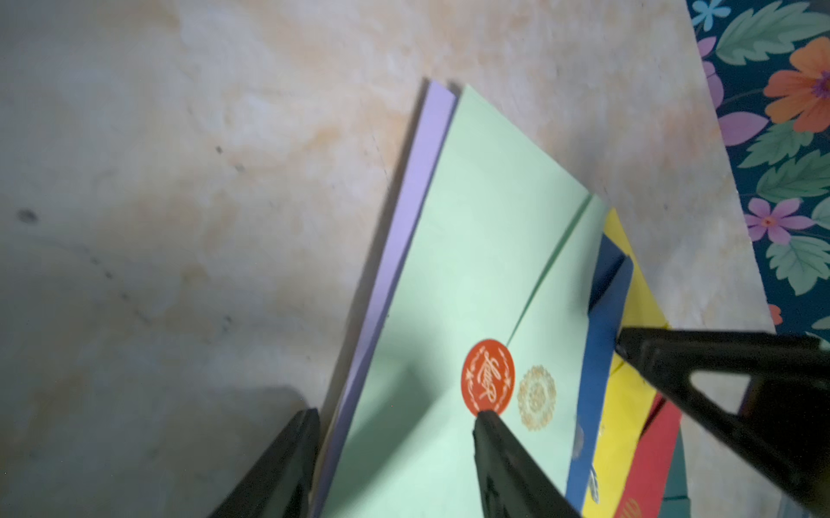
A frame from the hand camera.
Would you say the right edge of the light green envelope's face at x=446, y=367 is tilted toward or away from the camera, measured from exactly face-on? away from the camera
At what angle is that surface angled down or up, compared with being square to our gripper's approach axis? up by 31 degrees
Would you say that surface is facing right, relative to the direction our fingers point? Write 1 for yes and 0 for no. 1
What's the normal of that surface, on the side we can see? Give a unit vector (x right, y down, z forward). x=0.42, y=-0.08, z=-0.90
